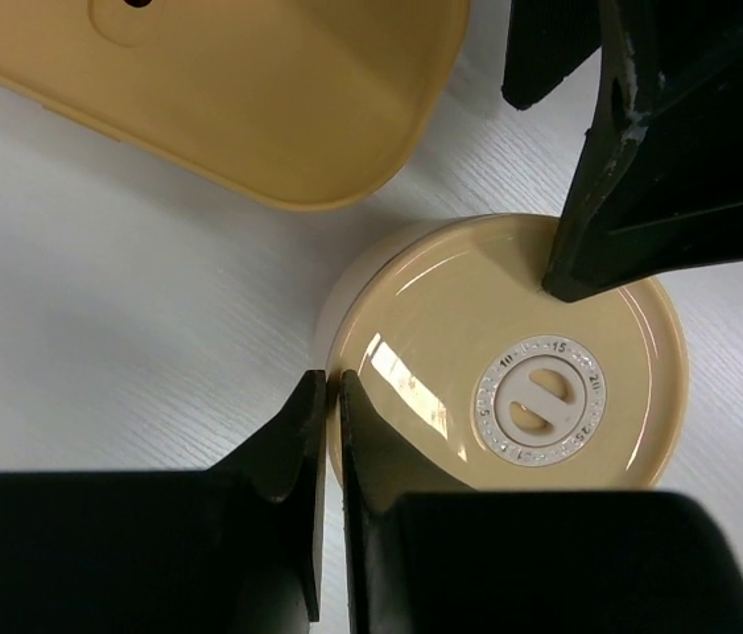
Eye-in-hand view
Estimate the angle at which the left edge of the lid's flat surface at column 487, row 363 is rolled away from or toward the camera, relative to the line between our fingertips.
8° toward.
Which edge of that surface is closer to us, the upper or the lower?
Upper.
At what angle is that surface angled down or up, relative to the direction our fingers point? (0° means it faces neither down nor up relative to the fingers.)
39° up.
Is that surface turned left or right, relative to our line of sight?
Right.
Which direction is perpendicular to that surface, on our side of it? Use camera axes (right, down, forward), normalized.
[0.20, 0.18, -0.96]
